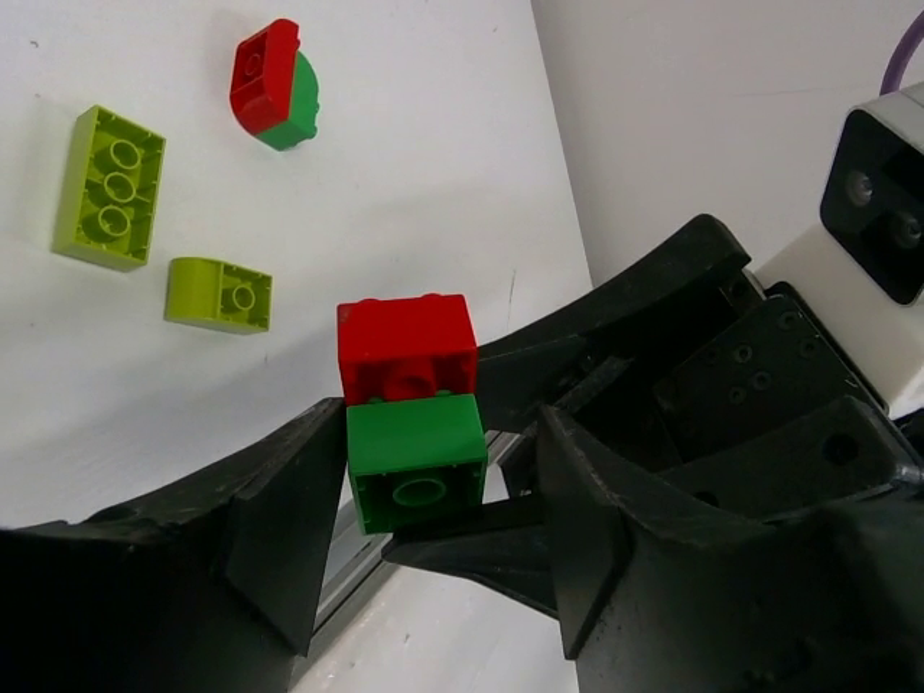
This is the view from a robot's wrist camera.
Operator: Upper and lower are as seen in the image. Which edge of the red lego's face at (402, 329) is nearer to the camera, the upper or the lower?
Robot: Lower
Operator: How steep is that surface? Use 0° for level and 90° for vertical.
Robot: 62 degrees
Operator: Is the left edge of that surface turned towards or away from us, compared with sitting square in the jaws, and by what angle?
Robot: Towards by 1 degree
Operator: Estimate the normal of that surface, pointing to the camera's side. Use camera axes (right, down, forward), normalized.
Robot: x=0.02, y=-0.72, z=-0.69
